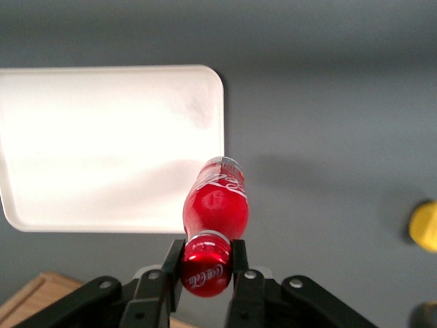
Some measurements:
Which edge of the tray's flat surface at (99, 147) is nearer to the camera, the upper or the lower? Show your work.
Normal (right, down, forward): x=-0.04, y=0.24, z=-0.97
Result: upper

